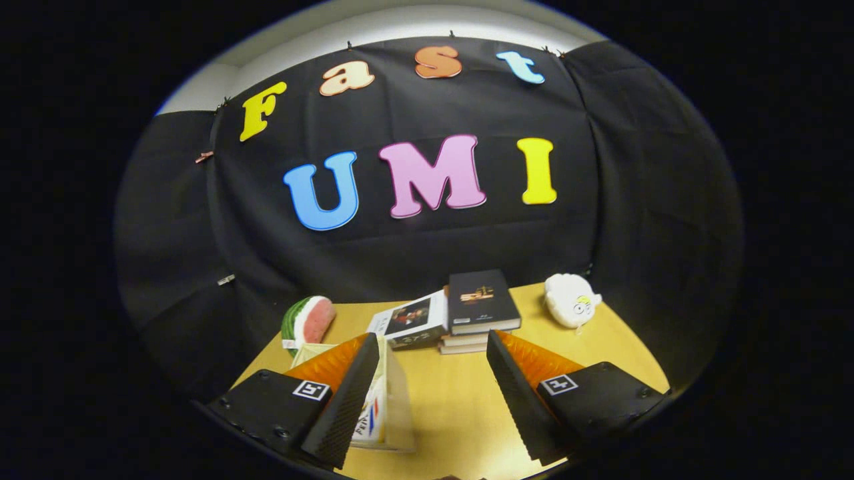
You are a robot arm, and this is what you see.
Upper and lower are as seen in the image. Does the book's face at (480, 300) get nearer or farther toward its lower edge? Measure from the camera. nearer
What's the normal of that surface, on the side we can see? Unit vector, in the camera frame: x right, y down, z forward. [-0.15, -0.95, -0.28]
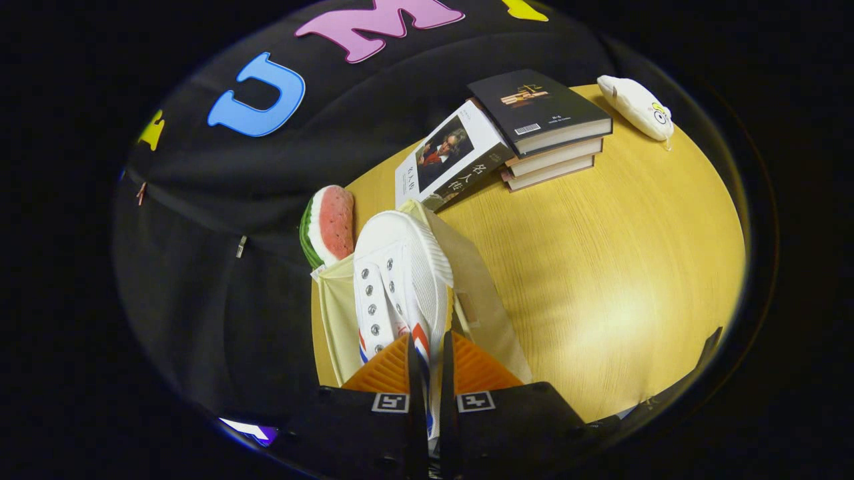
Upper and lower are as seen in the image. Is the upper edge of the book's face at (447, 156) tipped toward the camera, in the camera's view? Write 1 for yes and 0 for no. 0
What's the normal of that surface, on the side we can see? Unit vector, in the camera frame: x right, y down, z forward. [-0.79, -0.19, -0.58]
